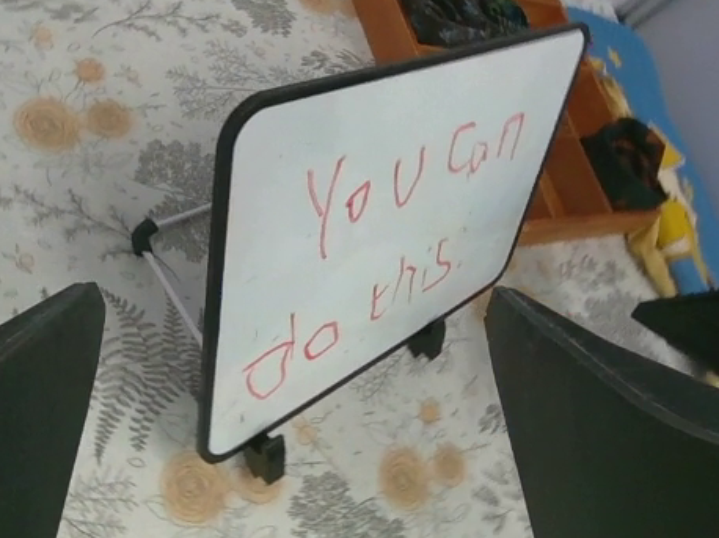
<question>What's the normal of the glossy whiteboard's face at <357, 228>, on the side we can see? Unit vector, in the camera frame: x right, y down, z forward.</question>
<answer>[0.72, 0.50, -0.48]</answer>
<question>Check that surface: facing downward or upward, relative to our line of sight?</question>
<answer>Downward.</answer>
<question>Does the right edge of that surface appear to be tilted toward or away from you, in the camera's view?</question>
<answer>Away from me.</answer>
